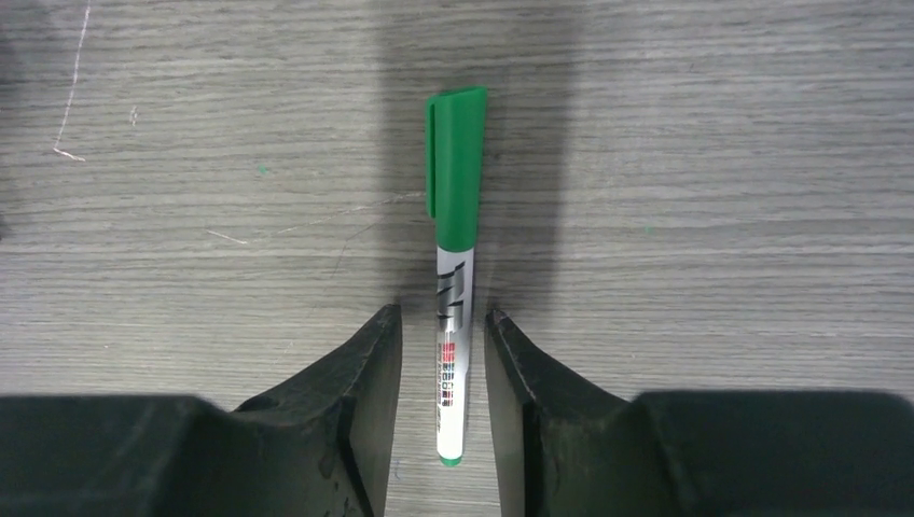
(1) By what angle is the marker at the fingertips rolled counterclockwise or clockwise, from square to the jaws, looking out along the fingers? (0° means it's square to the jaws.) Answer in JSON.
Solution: {"direction": "none", "degrees": 0}
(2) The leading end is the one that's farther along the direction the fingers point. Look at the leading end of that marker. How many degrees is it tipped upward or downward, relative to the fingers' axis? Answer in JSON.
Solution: {"direction": "up", "degrees": 72}
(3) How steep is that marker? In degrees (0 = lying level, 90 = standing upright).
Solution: 2 deg
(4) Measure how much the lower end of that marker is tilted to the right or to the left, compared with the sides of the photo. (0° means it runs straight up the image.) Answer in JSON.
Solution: {"direction": "left", "degrees": 1}
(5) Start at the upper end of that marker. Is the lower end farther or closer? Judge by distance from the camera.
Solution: farther
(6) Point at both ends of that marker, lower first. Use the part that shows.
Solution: (451, 465) and (456, 87)
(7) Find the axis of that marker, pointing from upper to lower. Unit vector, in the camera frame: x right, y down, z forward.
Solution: [-0.01, 0.85, 0.52]
